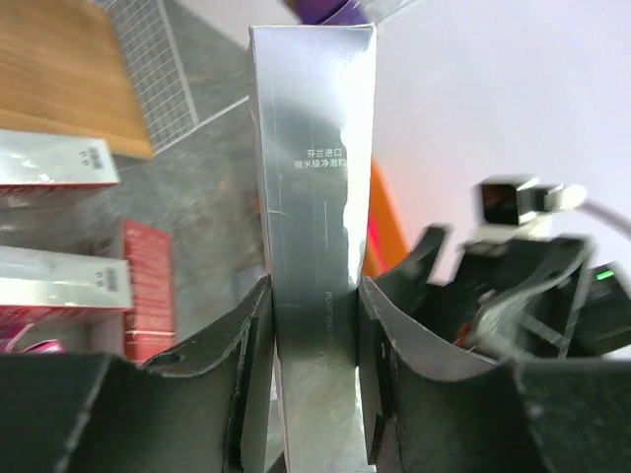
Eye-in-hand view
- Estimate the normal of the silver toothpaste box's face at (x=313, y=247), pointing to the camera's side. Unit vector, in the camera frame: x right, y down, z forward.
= (0.06, 0.29, -0.95)
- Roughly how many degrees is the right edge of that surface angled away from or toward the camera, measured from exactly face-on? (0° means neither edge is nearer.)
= 3 degrees away
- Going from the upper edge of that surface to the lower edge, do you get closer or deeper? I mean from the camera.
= deeper
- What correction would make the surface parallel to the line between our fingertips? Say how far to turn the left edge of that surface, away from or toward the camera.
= turn it 5 degrees away from the camera
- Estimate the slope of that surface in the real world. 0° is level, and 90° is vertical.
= 74 degrees
